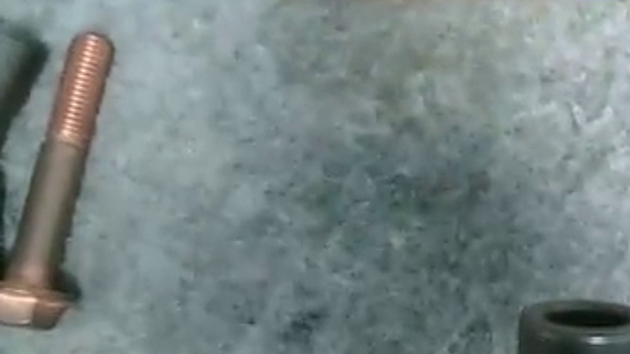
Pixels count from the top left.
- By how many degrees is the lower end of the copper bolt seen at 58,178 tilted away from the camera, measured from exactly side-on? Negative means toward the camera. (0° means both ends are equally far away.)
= -13
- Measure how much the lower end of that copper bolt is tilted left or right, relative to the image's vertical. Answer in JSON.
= {"direction": "left", "degrees": 15}
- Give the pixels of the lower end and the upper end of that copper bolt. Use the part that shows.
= 19,326 and 97,33
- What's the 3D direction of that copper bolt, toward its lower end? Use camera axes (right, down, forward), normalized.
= (-0.19, 0.94, -0.27)
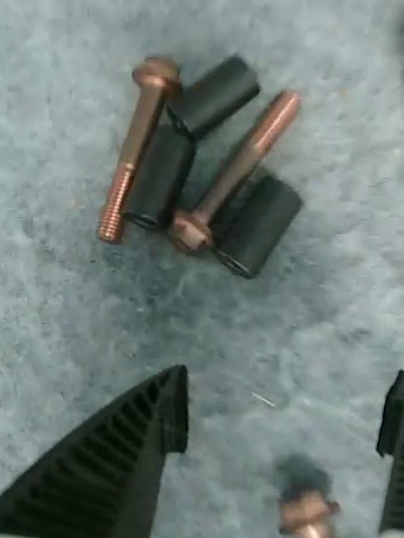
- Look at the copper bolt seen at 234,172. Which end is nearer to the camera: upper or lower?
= Lower
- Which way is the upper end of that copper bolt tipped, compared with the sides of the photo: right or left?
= Right
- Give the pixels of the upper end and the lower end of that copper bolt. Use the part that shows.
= 295,92 and 177,247
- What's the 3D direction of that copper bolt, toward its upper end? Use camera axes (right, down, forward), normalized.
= (0.57, -0.78, 0.27)
